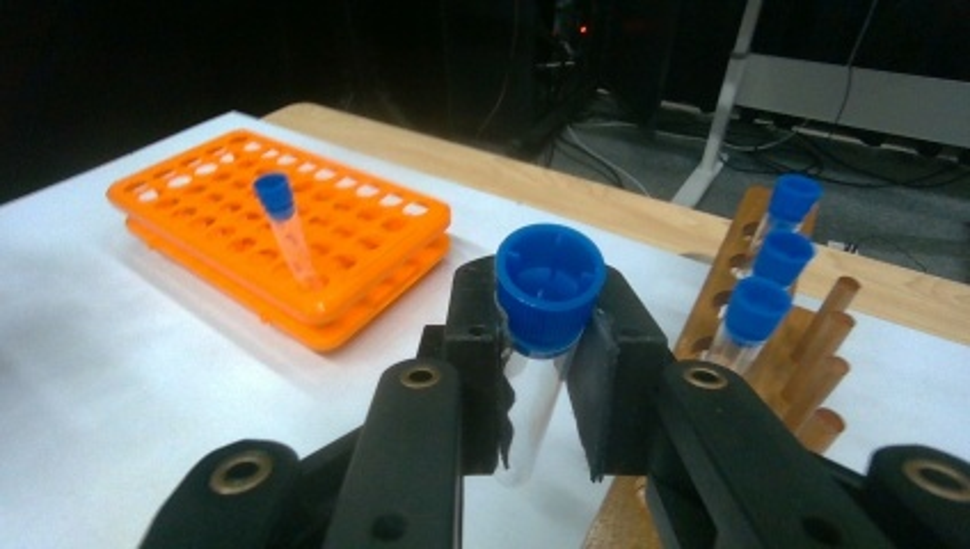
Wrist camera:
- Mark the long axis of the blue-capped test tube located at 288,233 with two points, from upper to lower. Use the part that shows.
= 267,174 and 309,289
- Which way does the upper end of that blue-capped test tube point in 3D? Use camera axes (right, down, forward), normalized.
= (-0.01, -0.72, -0.69)
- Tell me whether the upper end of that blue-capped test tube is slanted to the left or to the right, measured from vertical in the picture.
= To the left
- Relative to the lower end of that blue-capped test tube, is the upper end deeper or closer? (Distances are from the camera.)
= Closer
